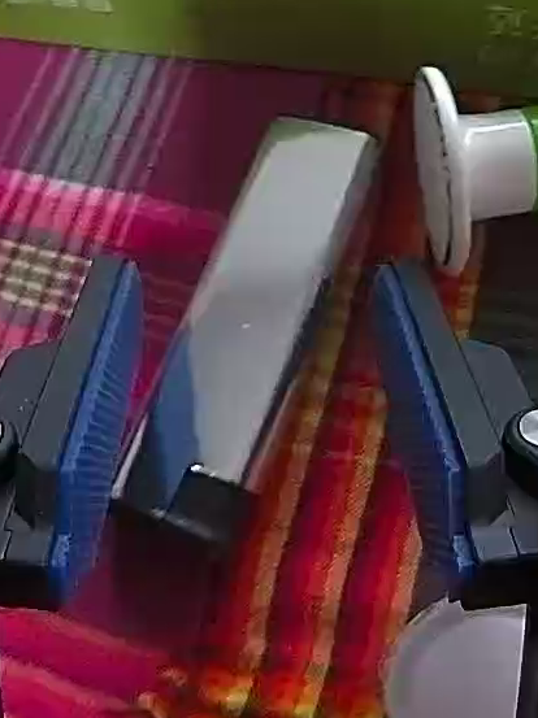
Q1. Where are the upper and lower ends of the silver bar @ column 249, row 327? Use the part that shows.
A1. column 323, row 118 and column 171, row 532

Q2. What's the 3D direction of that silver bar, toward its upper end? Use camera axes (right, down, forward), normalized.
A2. [0.31, -0.91, 0.26]

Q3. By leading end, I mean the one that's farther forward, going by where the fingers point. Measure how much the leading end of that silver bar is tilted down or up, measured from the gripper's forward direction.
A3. 39 deg up

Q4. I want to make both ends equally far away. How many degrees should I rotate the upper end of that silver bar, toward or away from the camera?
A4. turn it 18 deg toward the camera

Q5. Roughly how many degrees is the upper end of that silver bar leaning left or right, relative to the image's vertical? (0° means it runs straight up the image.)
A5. 20 deg right

